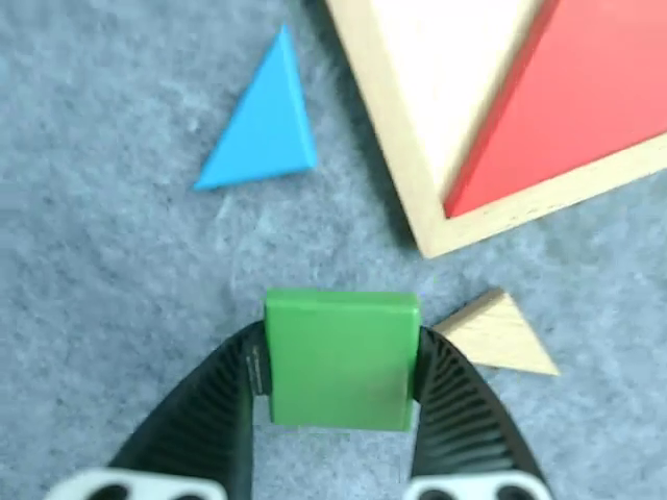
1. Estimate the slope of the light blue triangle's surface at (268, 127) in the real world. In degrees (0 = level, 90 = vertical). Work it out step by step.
Normal (right, down, forward): (-0.03, 0.34, -0.94)
Up: (-0.01, 0.33, -0.95)
Result: 1 degree
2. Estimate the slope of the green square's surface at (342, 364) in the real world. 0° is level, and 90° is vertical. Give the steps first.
Normal (right, down, forward): (-0.10, 0.37, -0.92)
Up: (-0.01, 0.33, -0.95)
Result: 6 degrees
